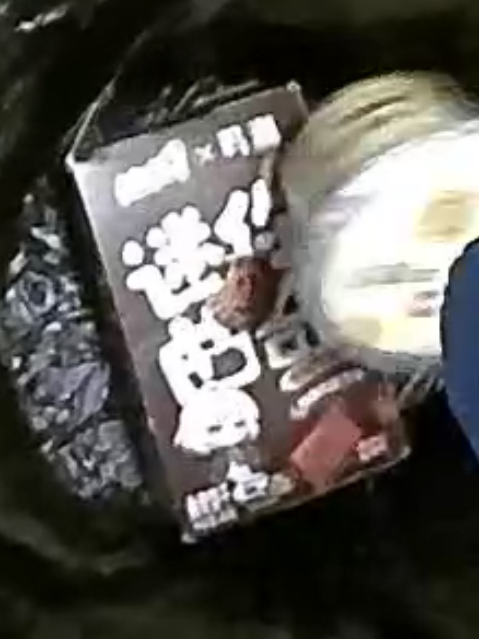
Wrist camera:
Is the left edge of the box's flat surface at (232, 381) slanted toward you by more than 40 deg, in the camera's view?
No
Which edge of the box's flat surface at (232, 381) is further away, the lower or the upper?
The lower edge
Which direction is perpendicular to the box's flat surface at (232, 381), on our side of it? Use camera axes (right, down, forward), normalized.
x=0.32, y=0.34, z=-0.88
